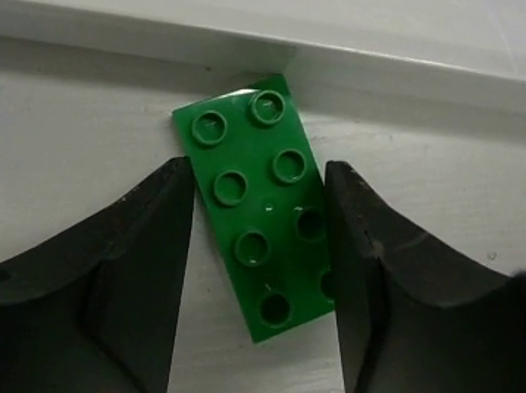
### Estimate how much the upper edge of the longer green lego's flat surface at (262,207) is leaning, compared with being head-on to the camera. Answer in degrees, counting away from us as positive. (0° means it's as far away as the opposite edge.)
-3

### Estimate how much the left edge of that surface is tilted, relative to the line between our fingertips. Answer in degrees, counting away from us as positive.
-7

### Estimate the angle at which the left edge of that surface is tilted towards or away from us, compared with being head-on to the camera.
Towards by 4°

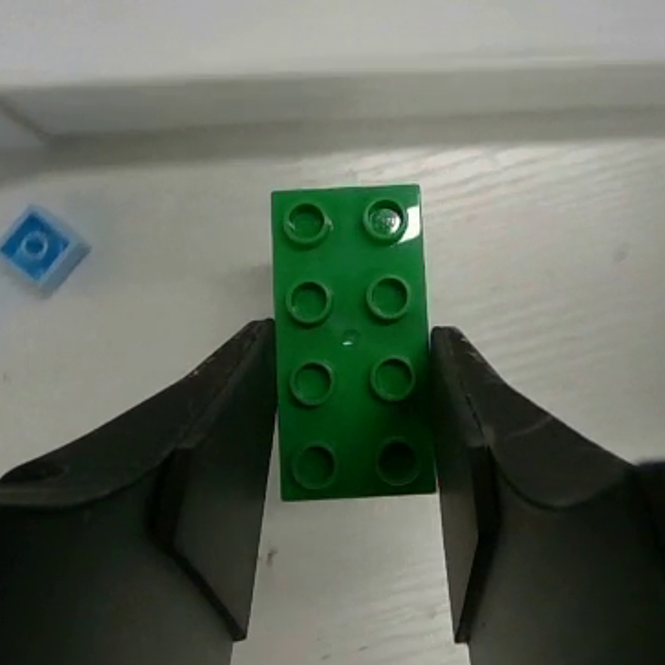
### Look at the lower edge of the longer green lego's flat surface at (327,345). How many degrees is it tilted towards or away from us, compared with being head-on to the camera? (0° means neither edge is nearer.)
Towards by 1°

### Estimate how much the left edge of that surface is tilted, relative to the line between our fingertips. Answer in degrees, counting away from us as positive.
0

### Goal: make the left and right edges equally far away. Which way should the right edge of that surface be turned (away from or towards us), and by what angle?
Turn it away from us by 6°

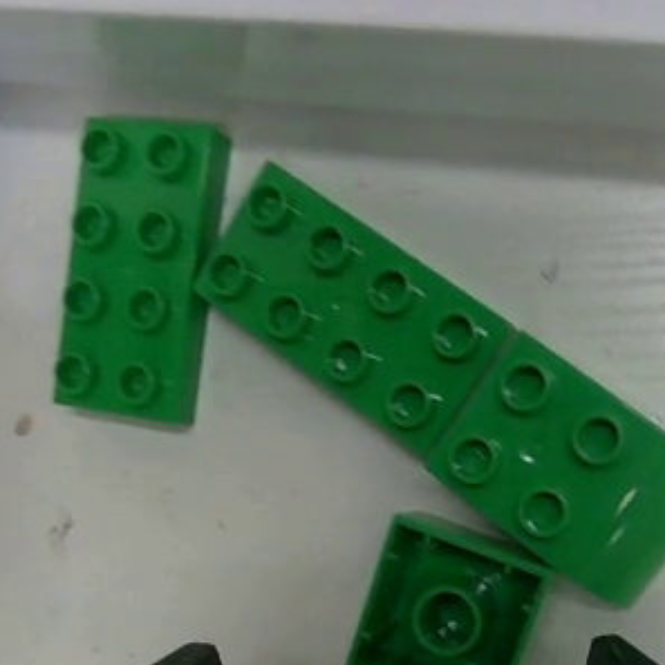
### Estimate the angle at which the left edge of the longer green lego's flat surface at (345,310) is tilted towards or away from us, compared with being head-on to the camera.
Away by 23°

